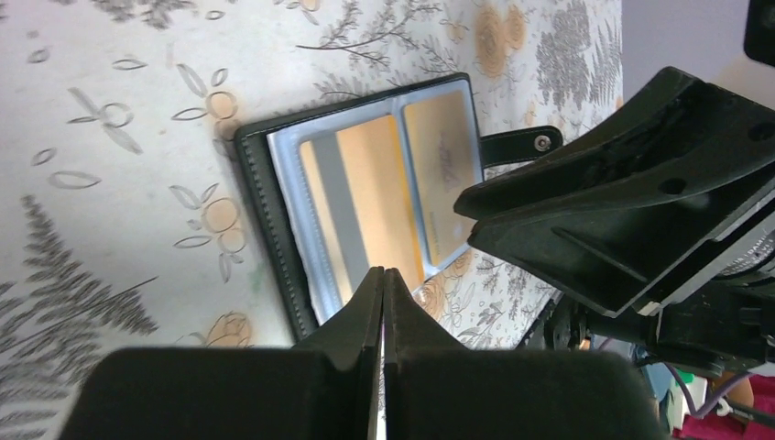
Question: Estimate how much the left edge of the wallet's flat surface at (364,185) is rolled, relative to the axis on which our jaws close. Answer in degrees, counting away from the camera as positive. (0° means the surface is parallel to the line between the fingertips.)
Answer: -50

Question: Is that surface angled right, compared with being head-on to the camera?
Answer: Yes.

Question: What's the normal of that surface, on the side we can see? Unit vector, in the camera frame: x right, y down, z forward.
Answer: x=0.76, y=0.03, z=-0.65

